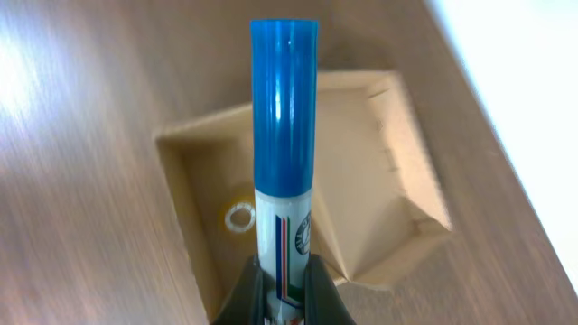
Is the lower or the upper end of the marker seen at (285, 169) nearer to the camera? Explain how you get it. Ends: upper (285, 20); lower (284, 323)
Axis, lower to upper (right, down, forward): (0.01, -0.94, -0.33)
Result: The upper end.
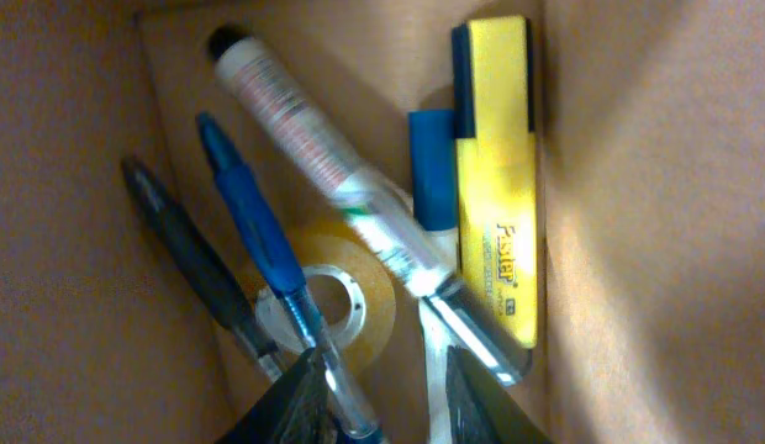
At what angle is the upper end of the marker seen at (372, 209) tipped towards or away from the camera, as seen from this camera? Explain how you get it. Ends: upper (218, 29); lower (519, 379)
Axis, lower to upper (right, down, forward): (-0.65, -0.75, -0.11)
Result: Towards the camera by 5°.
